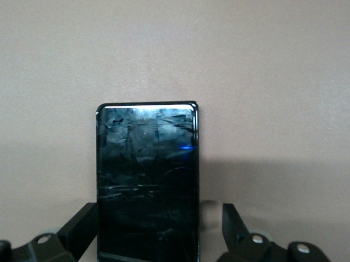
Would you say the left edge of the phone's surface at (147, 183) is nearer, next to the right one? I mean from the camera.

No.

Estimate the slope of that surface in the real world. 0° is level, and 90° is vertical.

2°.

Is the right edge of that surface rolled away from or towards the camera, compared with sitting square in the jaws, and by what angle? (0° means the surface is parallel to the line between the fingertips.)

Towards by 4°.

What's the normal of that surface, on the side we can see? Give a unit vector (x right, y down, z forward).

[-0.07, -0.03, -1.00]

